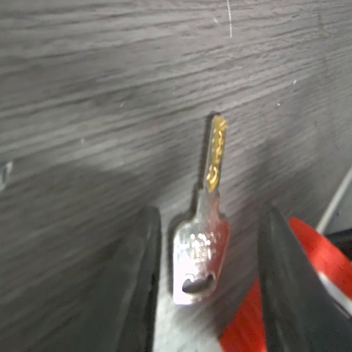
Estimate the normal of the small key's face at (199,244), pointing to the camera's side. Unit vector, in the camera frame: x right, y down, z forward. [0.61, 0.12, -0.79]
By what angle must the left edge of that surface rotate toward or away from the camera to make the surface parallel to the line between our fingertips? turn it away from the camera by 41 degrees
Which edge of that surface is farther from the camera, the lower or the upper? the lower edge
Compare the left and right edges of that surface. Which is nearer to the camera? the left edge
